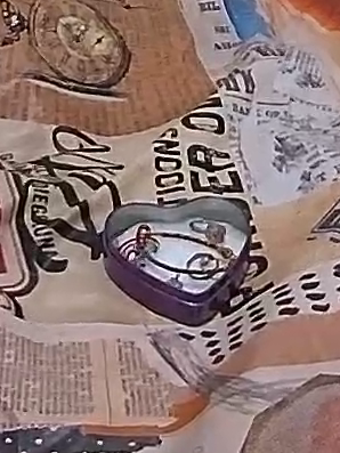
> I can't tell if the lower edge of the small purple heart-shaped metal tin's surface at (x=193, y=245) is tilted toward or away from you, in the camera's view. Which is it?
toward
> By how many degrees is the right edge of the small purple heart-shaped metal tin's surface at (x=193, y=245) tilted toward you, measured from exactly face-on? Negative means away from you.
1
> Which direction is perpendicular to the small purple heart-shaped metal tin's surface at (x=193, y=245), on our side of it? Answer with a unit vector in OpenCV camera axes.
(-0.03, -0.66, -0.75)
